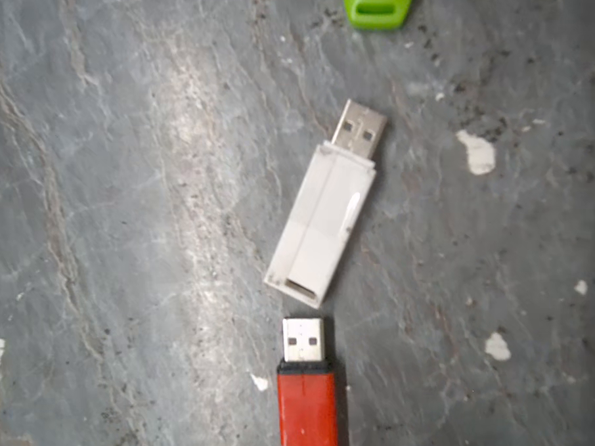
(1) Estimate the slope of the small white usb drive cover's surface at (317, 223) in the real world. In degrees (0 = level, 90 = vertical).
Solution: 2 degrees.
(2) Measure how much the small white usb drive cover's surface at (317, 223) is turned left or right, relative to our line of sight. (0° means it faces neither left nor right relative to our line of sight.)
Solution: 6 degrees left.
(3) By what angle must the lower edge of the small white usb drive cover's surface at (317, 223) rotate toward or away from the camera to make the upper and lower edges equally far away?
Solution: Turn it 1 degree toward the camera.
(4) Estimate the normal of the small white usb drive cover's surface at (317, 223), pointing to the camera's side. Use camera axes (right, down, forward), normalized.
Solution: (-0.14, 0.02, -0.99)
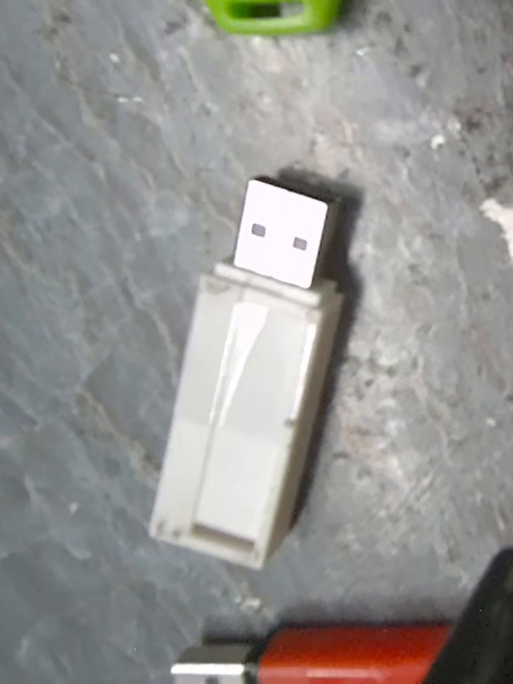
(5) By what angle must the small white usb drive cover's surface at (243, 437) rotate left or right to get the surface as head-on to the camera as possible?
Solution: Turn it 28 degrees right.
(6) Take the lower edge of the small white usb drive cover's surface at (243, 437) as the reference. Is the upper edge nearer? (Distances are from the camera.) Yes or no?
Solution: Yes.
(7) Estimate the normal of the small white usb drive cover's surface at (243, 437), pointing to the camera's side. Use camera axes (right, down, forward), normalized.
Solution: (-0.43, 0.34, -0.84)
